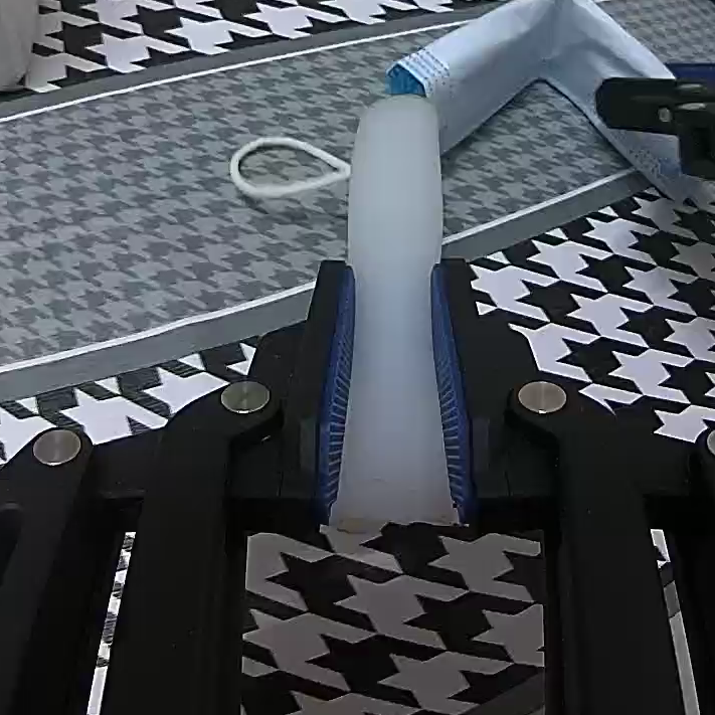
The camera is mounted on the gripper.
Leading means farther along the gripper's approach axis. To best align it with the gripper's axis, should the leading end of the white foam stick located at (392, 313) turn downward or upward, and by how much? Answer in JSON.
{"turn": "down", "degrees": 25}
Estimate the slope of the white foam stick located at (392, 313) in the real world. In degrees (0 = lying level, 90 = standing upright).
3 degrees.
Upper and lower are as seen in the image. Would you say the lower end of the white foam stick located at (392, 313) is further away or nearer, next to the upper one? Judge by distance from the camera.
Nearer.
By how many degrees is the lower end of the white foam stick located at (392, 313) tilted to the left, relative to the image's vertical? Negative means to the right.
-1
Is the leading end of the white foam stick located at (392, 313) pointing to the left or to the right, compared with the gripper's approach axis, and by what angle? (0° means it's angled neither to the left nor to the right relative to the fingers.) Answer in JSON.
{"direction": "none", "degrees": 0}
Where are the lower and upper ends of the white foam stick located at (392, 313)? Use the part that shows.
(394, 529) and (390, 95)
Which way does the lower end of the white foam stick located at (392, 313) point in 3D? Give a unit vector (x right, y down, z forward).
(-0.03, 0.89, -0.46)
